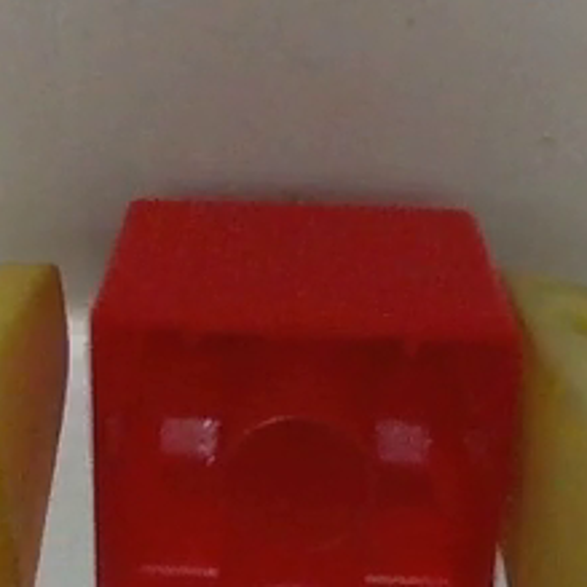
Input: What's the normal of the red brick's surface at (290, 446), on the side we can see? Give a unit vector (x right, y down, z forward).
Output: x=-0.01, y=0.48, z=-0.88
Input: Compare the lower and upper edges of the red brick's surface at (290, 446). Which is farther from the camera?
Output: The lower edge
